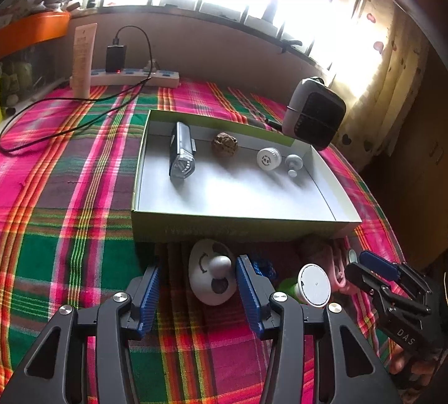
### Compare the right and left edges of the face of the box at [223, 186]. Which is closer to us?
Left

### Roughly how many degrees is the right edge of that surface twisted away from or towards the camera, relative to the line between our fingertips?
13° away

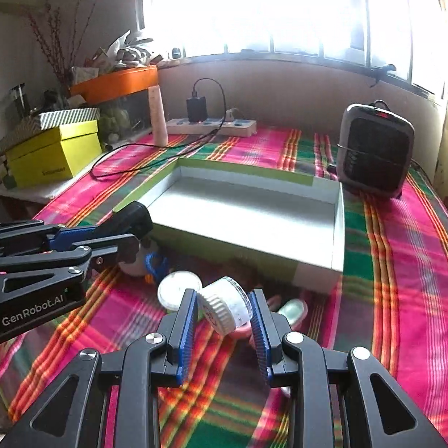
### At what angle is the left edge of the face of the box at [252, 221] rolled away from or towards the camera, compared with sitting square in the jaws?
4° away

